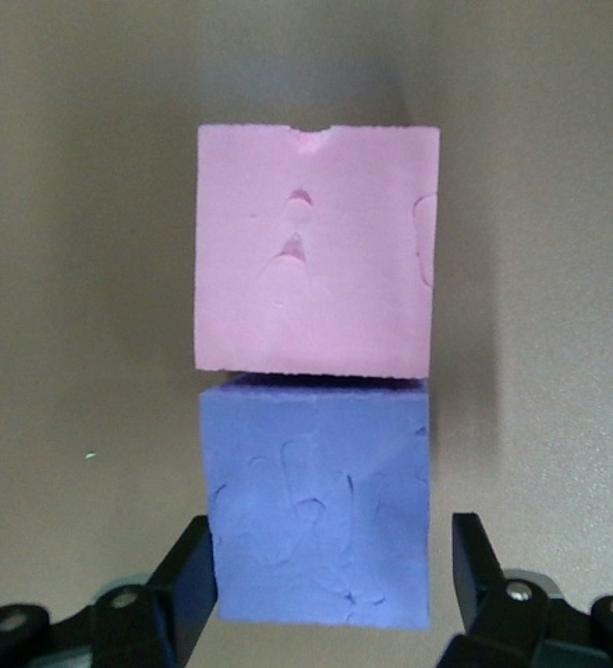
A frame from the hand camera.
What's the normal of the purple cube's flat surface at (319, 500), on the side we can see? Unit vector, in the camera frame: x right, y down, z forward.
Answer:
x=-0.23, y=0.08, z=-0.97
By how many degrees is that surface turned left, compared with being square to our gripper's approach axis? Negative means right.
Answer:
7
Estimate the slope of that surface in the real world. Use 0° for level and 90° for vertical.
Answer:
2 degrees
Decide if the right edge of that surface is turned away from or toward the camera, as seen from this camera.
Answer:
Toward
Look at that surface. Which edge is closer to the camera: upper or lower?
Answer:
Upper
